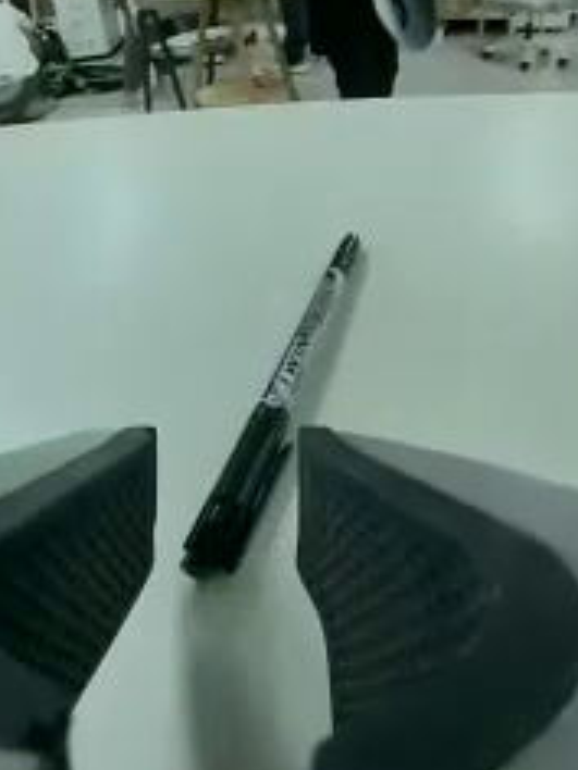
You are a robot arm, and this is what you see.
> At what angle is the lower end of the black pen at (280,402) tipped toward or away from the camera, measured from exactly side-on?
toward by 38 degrees
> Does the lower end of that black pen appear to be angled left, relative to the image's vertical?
yep
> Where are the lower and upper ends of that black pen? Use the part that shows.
(199,578) and (347,234)
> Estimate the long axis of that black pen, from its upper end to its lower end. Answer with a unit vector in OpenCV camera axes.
x=-0.32, y=0.76, z=-0.57
